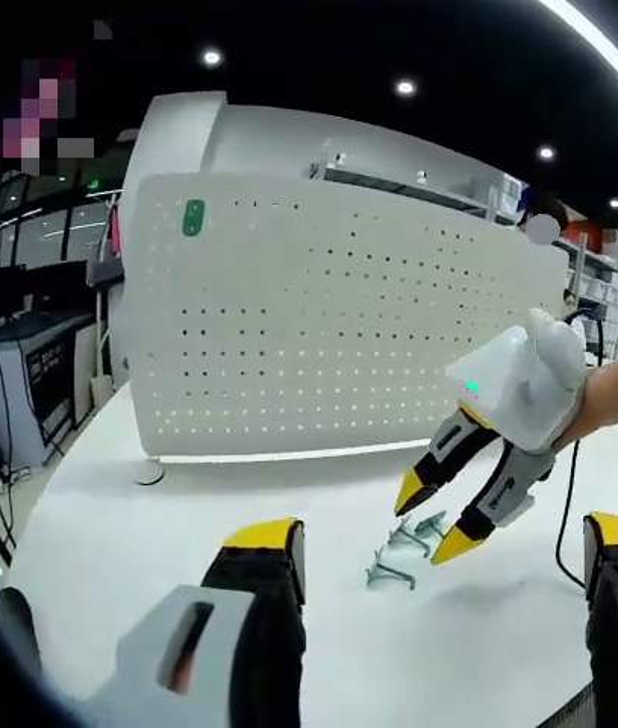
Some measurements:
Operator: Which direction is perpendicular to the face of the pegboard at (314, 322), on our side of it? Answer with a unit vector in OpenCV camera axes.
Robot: x=0.14, y=0.27, z=-0.95
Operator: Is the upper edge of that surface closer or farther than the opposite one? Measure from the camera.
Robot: Closer
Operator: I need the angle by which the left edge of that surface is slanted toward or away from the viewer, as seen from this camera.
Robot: 9 deg toward
